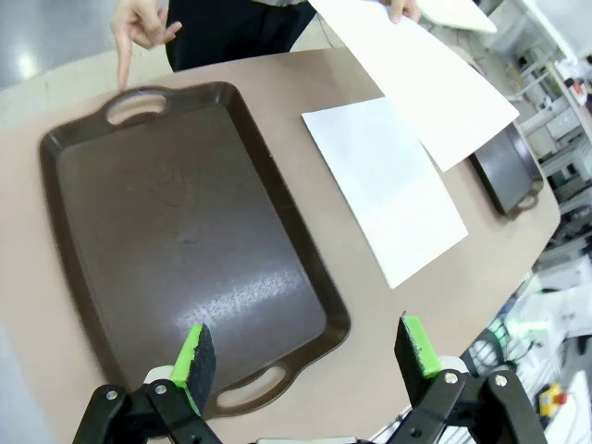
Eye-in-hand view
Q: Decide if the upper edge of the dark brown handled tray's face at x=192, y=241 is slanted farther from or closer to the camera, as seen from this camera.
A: Farther.
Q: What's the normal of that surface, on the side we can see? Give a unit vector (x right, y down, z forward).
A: [0.36, -0.32, -0.88]
